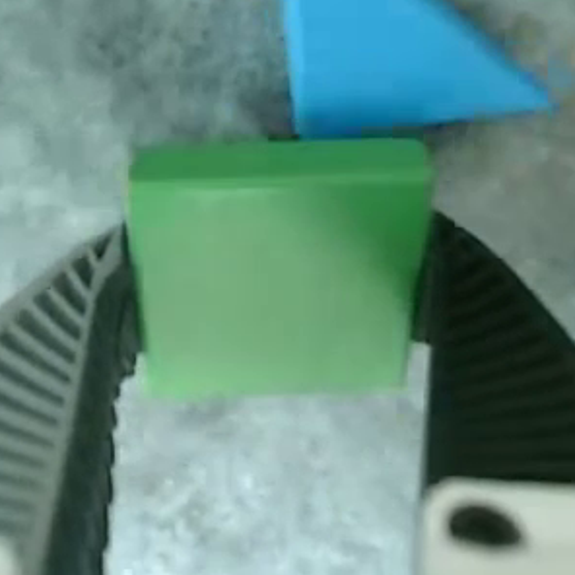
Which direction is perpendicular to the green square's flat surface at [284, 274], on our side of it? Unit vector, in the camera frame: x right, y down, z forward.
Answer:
[0.04, 0.63, -0.78]
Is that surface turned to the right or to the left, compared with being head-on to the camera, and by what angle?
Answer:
right by 3°
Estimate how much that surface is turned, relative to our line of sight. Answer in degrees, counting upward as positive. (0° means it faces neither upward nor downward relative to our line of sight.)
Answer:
-38
